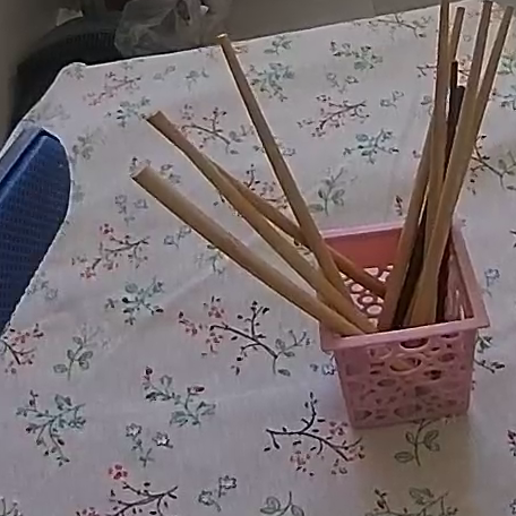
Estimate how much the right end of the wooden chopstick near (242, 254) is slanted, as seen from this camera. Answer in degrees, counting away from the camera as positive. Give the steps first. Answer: Ends: right (351, 332); left (137, 170)
Axis, left to right (right, down, forward): x=0.65, y=0.51, z=0.57
Result: 35
